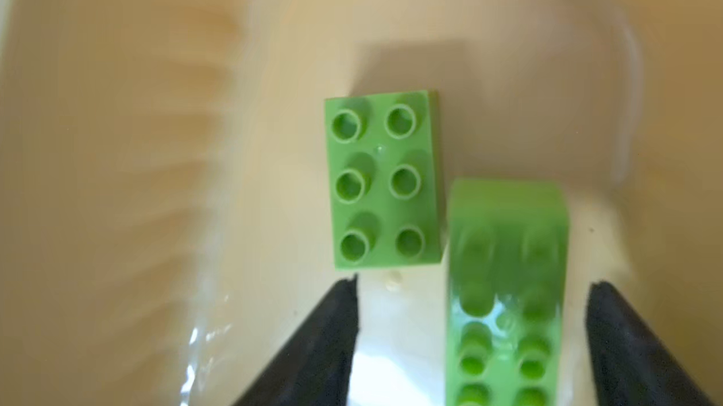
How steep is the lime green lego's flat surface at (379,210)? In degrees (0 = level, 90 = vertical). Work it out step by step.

Normal (right, down, forward): x=-0.31, y=0.27, z=-0.91
Up: x=-0.33, y=0.25, z=-0.91
Result: 2°

